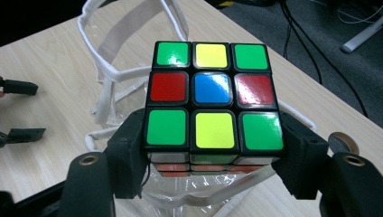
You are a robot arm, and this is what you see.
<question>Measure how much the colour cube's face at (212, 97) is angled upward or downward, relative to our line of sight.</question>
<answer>30° up</answer>
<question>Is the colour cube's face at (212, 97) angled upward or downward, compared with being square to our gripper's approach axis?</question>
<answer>Up</answer>
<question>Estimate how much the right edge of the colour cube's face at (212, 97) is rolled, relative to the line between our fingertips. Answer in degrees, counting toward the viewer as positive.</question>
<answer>-1</answer>
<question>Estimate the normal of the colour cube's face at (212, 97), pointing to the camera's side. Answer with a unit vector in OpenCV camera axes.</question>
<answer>[0.02, -0.45, -0.89]</answer>
